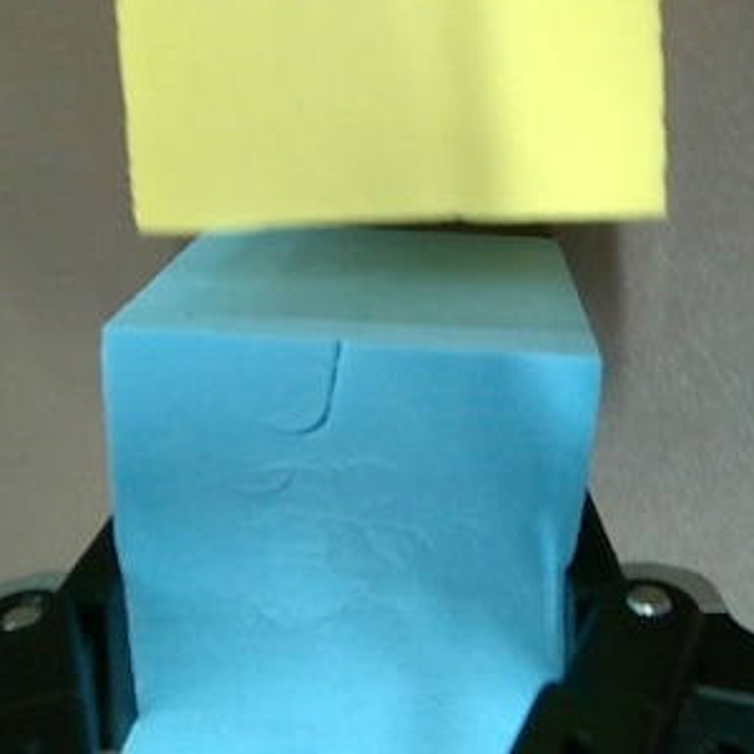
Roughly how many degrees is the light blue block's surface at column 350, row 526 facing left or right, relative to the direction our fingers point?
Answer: Left by 2°.
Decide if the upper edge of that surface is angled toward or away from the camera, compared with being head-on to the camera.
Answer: Toward the camera.
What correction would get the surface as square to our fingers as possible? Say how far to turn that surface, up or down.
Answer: Turn it up by 3°.
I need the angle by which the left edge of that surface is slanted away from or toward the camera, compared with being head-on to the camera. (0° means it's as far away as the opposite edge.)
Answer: Away from the camera by 6°.
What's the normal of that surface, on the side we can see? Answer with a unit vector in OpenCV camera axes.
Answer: x=-0.07, y=0.39, z=-0.92
